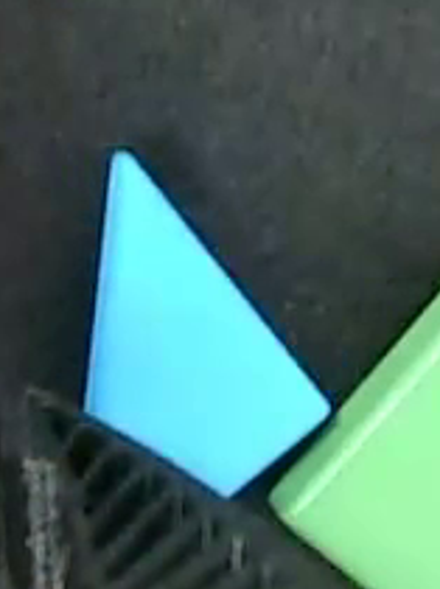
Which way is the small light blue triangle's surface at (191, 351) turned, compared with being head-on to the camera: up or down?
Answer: down
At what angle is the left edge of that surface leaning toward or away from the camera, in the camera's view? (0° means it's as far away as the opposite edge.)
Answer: 8° toward the camera
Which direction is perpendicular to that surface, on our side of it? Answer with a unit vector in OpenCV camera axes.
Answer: x=0.16, y=0.15, z=-0.98
